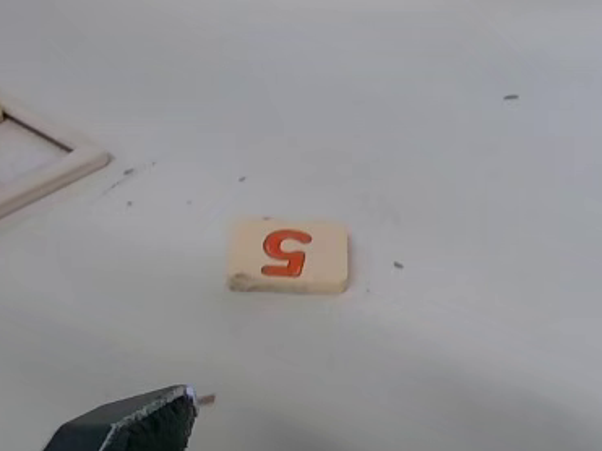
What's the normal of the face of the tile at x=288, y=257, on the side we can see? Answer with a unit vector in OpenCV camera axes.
(0.00, -0.79, -0.61)

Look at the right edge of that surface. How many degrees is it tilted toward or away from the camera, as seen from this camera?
1° toward

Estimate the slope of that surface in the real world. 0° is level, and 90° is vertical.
4°

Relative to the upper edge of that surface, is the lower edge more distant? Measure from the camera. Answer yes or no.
no

